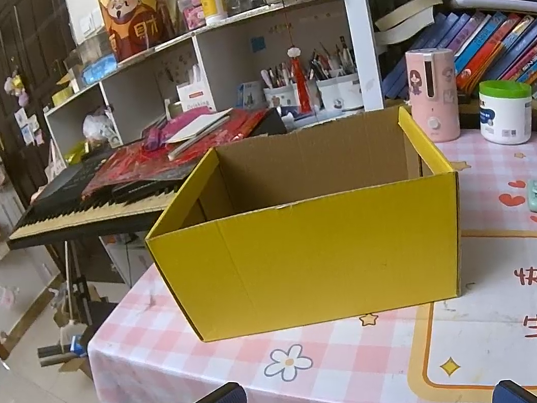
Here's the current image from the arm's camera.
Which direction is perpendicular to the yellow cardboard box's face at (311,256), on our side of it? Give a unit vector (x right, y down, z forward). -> (-0.11, 0.46, -0.88)
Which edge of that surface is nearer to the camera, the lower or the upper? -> The upper edge
